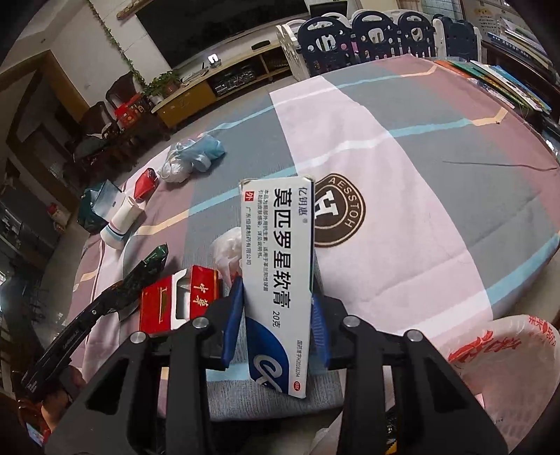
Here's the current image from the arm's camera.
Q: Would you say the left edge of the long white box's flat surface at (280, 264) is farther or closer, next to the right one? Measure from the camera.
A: farther
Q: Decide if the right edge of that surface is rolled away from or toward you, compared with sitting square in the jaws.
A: toward me
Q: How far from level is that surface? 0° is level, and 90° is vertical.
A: 35°
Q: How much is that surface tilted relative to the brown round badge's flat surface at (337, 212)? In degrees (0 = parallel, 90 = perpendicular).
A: 34°
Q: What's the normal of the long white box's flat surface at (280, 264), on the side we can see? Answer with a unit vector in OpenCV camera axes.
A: x=-0.47, y=0.06, z=-0.88
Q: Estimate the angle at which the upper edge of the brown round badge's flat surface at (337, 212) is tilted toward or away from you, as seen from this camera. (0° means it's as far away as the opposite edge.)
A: 34° away from me
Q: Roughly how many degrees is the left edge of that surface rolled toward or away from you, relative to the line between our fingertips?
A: 19° away from me
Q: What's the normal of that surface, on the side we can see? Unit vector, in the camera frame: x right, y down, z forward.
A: x=-0.31, y=-0.51, z=-0.81
